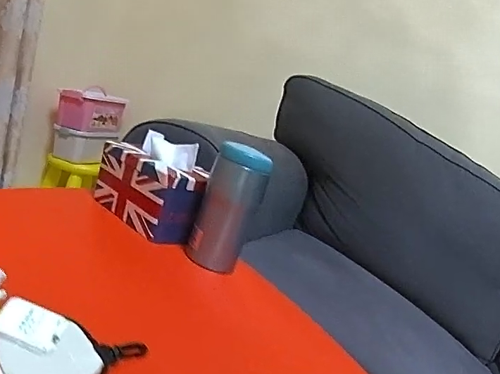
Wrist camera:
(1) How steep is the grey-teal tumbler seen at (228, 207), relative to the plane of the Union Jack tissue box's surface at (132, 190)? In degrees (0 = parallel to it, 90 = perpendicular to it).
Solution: 2 degrees.
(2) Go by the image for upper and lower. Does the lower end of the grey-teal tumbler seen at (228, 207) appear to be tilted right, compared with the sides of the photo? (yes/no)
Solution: No.
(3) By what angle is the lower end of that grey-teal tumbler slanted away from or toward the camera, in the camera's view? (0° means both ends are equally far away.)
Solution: Away by 13 degrees.
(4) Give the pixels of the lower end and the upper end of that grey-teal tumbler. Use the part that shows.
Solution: (204, 267) and (251, 147)
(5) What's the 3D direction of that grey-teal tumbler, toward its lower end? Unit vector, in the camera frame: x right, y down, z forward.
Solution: x=-0.38, y=0.91, z=0.16
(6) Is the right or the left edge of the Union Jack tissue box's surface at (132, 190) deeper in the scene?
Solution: Left.
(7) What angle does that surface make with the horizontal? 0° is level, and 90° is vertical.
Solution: 89 degrees.
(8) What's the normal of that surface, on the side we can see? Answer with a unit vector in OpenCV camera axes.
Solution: x=-0.64, y=-0.11, z=-0.76
